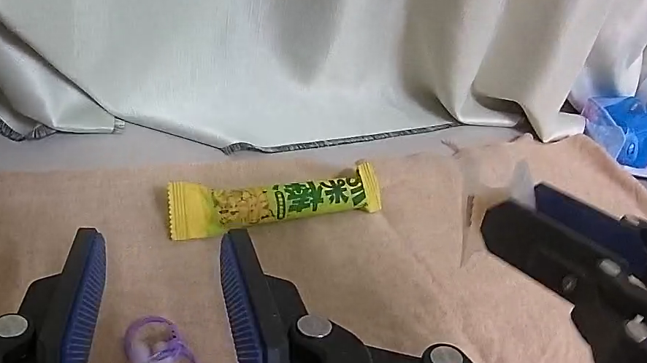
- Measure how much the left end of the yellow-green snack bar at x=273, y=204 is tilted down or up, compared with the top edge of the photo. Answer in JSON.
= {"direction": "down", "degrees": 8}
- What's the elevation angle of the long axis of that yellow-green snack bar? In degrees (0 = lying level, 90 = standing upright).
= 0°.
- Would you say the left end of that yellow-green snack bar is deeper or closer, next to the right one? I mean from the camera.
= Closer.
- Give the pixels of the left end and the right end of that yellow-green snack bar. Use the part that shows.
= x=165, y=217 and x=380, y=187
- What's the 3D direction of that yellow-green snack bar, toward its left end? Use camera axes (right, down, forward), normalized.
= [-0.86, 0.11, -0.50]
